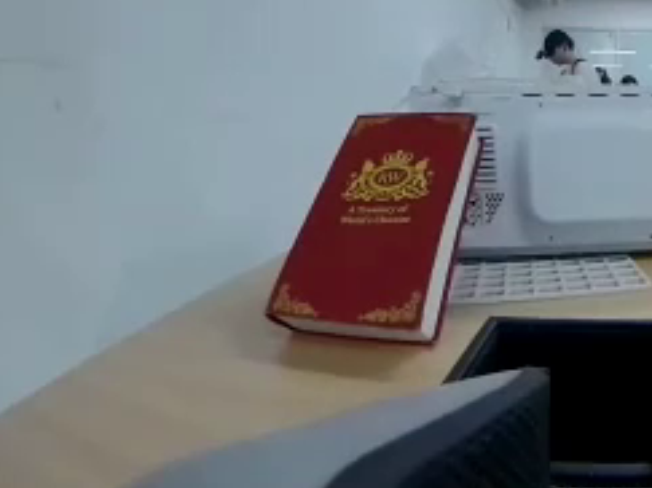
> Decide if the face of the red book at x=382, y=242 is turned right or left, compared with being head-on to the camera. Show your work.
Normal (right, down, forward): (-0.51, -0.52, -0.68)
Result: Left
